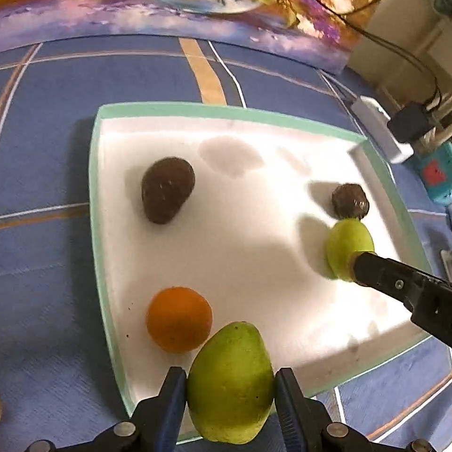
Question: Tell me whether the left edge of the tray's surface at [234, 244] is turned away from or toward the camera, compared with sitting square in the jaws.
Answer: Toward.

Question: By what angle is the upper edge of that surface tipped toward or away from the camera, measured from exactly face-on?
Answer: 27° away.

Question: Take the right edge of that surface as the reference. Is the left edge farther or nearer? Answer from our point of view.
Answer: Nearer.

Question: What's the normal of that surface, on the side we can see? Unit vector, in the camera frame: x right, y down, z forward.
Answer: x=0.33, y=-0.48, z=-0.81

